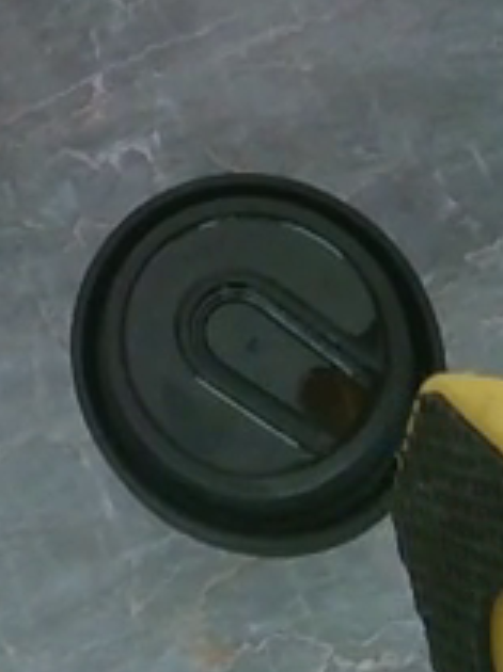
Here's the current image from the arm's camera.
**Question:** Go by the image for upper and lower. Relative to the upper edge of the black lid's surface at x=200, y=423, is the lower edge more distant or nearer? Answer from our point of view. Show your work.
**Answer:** Normal (right, down, forward): (-0.01, -0.24, -0.97)
Result: Nearer

